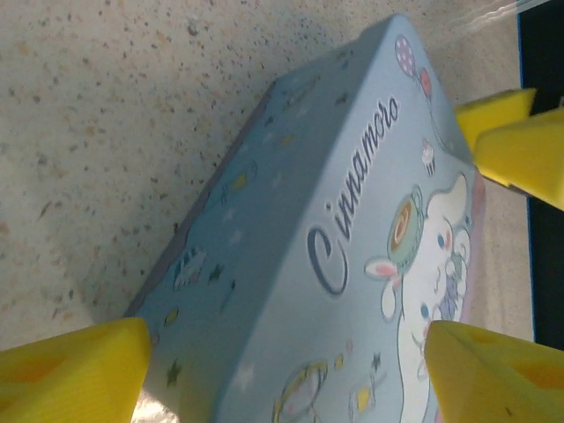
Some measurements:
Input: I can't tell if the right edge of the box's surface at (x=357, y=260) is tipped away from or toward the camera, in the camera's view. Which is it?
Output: away
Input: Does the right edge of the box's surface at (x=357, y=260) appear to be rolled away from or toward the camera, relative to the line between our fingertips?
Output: away
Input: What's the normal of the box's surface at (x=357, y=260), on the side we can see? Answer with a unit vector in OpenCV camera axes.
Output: x=0.68, y=-0.07, z=-0.73
